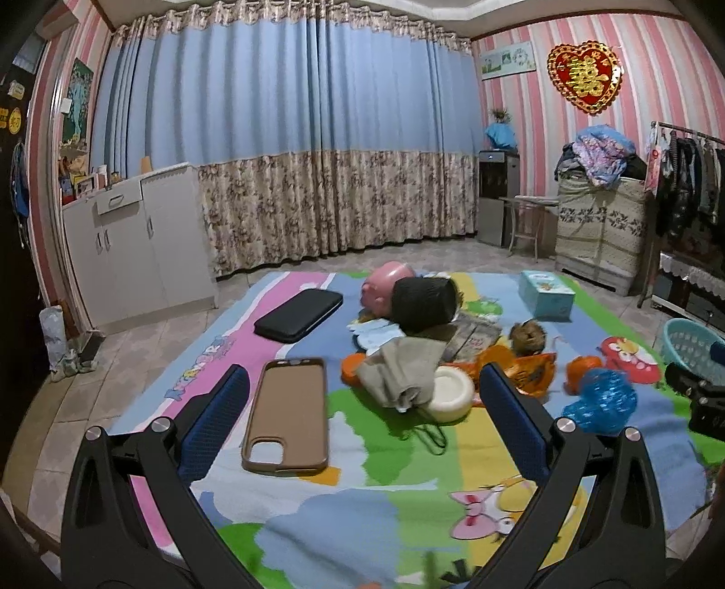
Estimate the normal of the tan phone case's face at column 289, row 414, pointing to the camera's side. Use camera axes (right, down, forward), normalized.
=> [-0.06, -0.91, -0.41]
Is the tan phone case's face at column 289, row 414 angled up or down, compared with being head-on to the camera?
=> Up
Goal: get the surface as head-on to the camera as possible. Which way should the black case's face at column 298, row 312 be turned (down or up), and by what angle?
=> Turn it down by 62°
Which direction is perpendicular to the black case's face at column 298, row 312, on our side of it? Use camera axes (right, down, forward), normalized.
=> [0.01, -0.91, -0.41]
